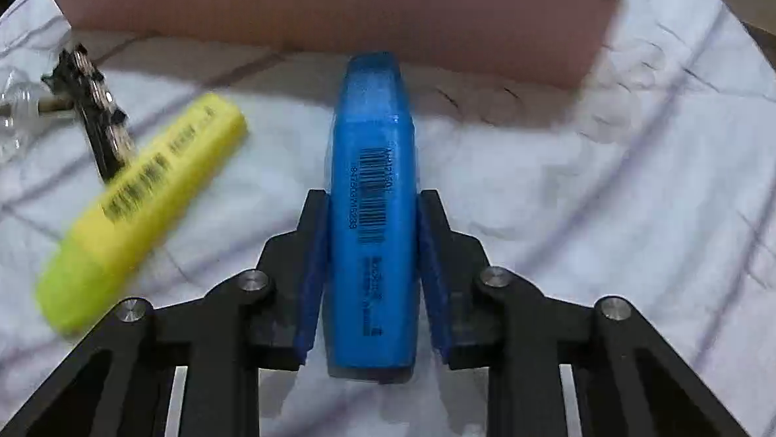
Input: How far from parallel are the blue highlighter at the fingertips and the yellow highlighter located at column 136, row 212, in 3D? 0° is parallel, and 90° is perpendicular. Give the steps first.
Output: Ends: upper column 374, row 53; lower column 371, row 369
Axis, lower to upper (right, down, forward): (-0.01, -0.96, 0.28)
Other ends: upper column 234, row 105; lower column 48, row 322
Other axis, lower to upper: (0.50, -0.79, 0.35)
Result: 31°
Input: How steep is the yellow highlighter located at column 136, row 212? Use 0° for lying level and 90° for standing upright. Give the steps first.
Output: Ends: upper column 234, row 105; lower column 48, row 322
Axis, lower to upper (right, down, forward): (0.50, -0.79, 0.35)
Up: (-0.02, -0.36, -0.93)
Result: 3°
